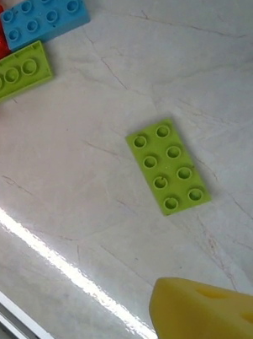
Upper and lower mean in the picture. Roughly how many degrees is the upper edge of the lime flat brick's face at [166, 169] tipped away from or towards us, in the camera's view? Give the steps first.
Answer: Normal (right, down, forward): x=-0.01, y=0.04, z=-1.00
Result: 2° towards us
